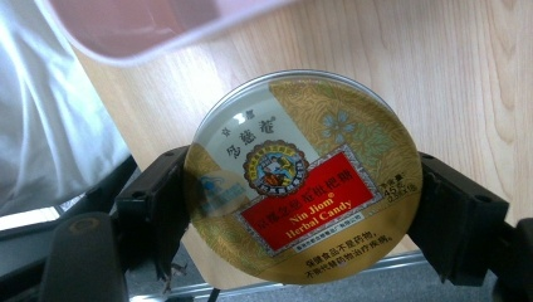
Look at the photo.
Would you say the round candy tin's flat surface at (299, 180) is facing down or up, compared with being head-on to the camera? Down
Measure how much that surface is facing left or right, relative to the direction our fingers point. 3 degrees left
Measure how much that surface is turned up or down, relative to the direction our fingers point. 2 degrees down
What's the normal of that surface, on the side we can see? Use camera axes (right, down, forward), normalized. [-0.05, 0.35, -0.94]
